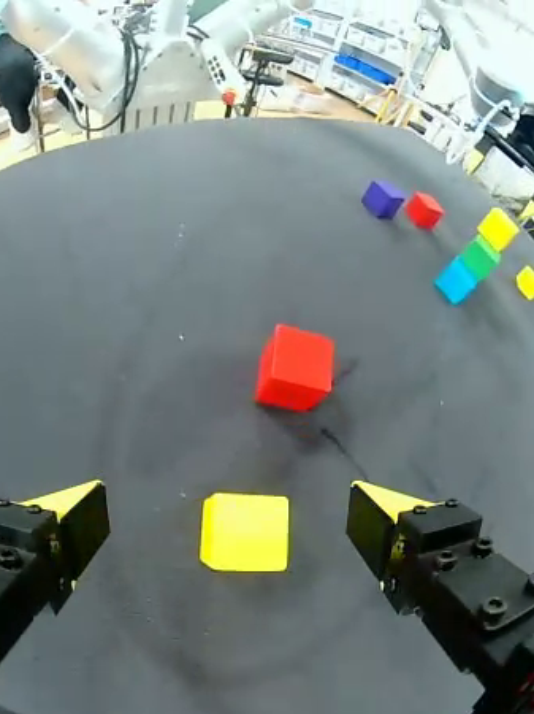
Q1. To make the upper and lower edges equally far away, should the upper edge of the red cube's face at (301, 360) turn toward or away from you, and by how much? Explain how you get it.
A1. Normal (right, down, forward): [0.28, -0.46, -0.84]
Result: turn it toward me by 29 degrees

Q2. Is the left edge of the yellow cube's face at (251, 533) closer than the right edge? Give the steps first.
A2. Normal (right, down, forward): [0.29, -0.50, -0.82]
Result: yes

